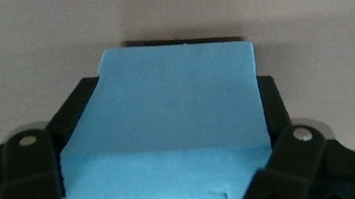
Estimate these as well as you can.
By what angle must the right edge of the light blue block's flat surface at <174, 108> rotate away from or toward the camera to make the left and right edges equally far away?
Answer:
turn it 6 degrees away from the camera
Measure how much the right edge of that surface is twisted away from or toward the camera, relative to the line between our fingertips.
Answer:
1 degree toward the camera
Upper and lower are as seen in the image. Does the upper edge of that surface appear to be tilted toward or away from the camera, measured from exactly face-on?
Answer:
away from the camera
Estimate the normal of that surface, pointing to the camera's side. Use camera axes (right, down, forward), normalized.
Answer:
[-0.06, -0.80, -0.59]
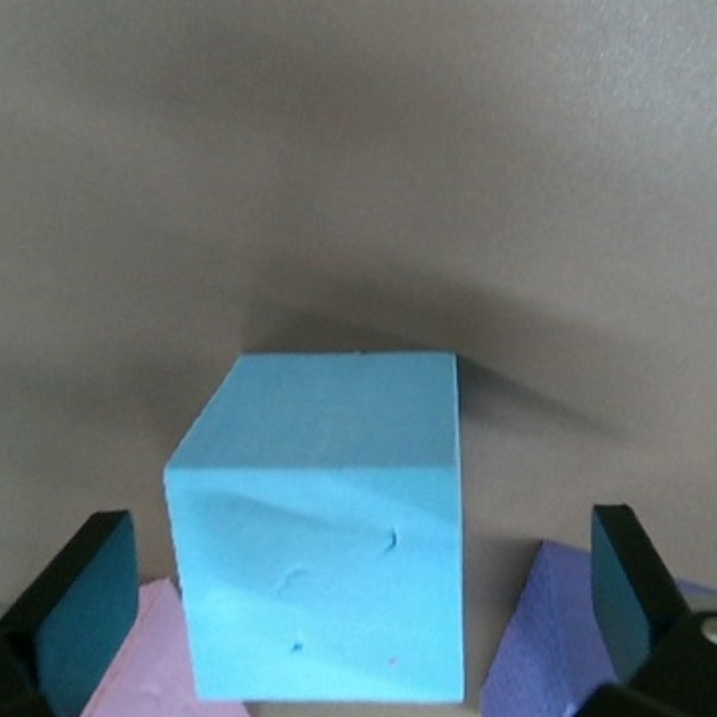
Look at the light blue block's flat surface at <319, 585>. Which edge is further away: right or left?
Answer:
the left edge
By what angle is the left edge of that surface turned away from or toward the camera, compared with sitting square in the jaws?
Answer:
4 degrees away from the camera
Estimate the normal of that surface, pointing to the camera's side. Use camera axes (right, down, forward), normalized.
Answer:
[-0.12, 0.39, -0.91]
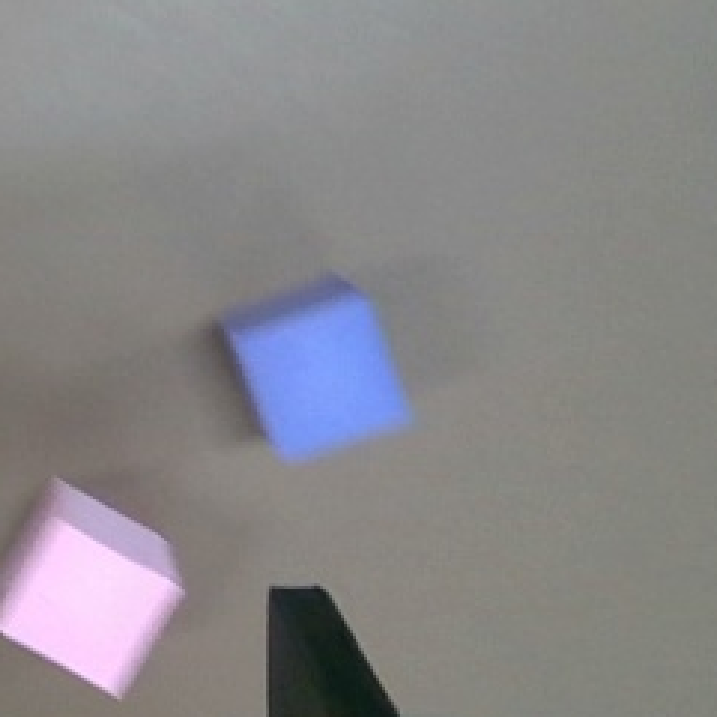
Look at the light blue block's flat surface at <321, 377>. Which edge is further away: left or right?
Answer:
the right edge
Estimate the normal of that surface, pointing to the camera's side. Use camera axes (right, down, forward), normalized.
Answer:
[0.21, 0.19, -0.96]
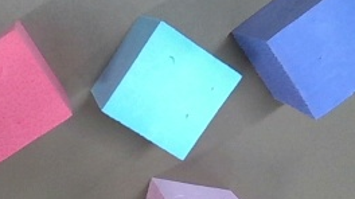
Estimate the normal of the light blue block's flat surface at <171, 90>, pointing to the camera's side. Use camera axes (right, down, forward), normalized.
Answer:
[0.25, 0.21, -0.94]
